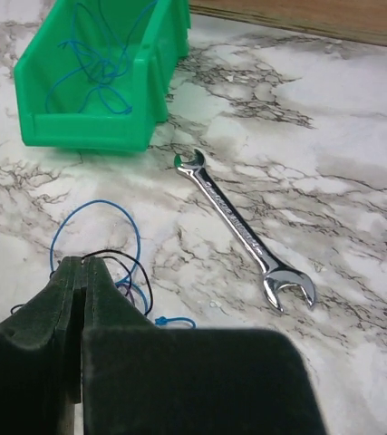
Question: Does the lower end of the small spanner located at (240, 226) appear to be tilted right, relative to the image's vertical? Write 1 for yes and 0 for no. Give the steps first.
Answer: Ends: lower (306, 310); upper (180, 152)
Result: 1

